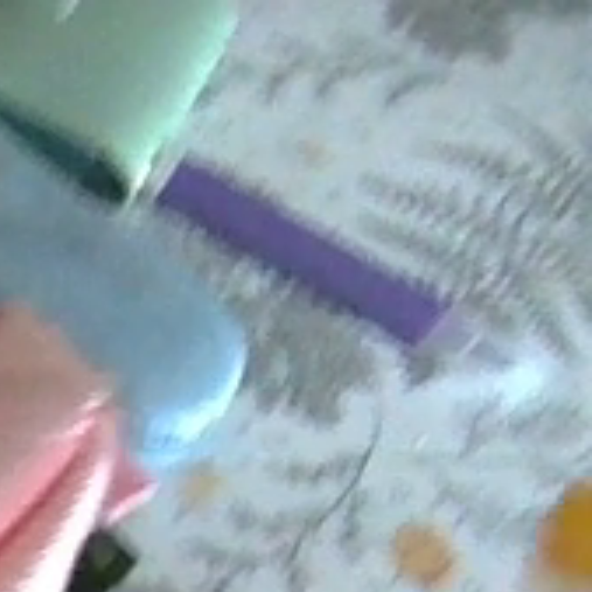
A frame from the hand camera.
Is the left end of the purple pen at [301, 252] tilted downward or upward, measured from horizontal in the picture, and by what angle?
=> Upward by 30 degrees
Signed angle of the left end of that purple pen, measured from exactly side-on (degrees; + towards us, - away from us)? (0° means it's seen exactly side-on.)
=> 6
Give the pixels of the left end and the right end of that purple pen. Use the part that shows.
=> [169, 176] and [439, 332]
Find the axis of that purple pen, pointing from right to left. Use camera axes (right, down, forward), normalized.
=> x=-0.82, y=-0.56, z=-0.11
